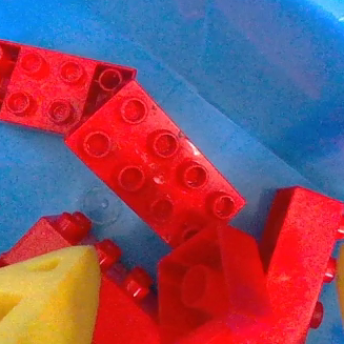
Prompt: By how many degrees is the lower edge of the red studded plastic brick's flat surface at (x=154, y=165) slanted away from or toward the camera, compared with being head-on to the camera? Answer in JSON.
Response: {"direction": "away", "degrees": 12}

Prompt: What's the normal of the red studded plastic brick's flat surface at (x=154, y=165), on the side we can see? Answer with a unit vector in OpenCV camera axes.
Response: (0.16, 0.21, -0.96)

